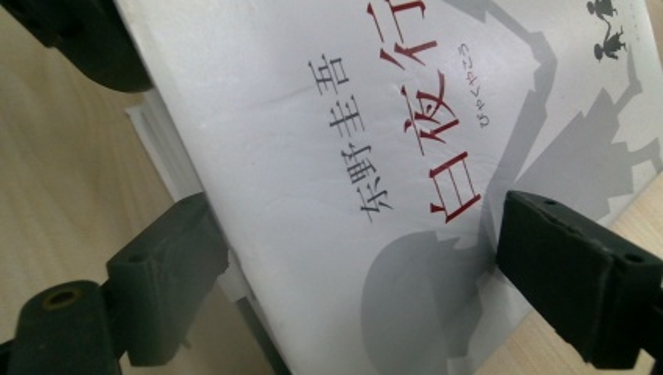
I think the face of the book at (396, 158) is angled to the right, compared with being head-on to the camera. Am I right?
yes
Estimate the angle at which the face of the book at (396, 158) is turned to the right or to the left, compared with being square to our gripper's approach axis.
26 deg right
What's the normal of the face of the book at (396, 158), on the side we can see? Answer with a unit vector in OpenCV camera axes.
x=0.42, y=-0.03, z=-0.90
